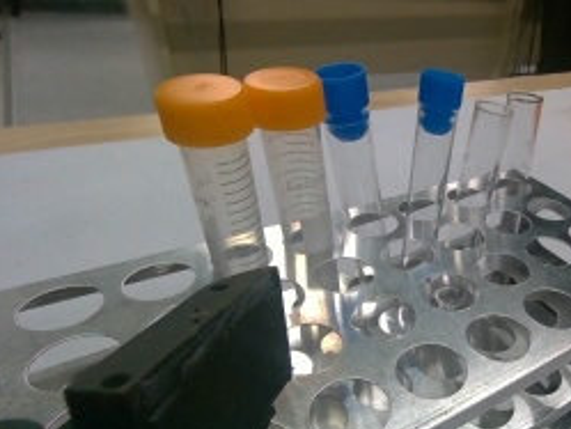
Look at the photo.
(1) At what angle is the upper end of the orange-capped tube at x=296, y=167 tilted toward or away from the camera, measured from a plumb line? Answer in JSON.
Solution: {"direction": "toward", "degrees": 1}
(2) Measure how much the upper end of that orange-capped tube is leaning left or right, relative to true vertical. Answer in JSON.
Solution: {"direction": "left", "degrees": 4}
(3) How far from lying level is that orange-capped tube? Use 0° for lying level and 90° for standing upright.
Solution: 86 degrees
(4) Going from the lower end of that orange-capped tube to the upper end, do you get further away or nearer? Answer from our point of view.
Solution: nearer
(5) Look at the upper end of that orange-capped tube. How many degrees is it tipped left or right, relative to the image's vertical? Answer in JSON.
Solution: {"direction": "left", "degrees": 10}
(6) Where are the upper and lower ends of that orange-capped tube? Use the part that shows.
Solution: x=280, y=68 and x=312, y=258
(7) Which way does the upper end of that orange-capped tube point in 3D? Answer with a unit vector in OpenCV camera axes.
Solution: [-0.14, -0.84, -0.52]
